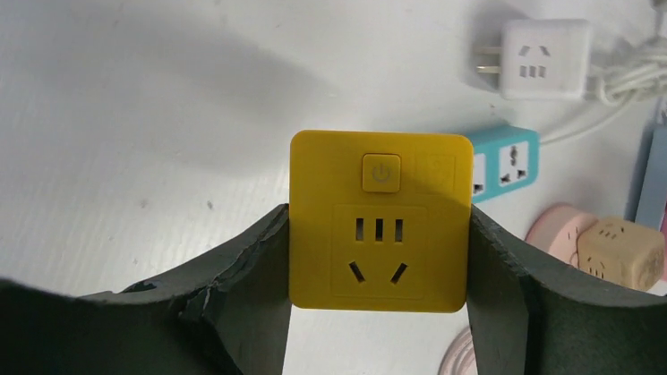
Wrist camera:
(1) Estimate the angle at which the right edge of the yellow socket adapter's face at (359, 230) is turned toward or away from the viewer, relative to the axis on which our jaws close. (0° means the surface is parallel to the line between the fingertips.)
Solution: 1 deg toward
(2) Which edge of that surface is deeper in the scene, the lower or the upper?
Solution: Lower
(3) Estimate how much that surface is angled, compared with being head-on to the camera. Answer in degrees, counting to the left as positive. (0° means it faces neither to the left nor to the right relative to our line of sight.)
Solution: 4
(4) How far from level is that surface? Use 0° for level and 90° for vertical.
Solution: 32 deg
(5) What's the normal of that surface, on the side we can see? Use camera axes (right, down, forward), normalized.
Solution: [-0.13, 0.13, -0.98]
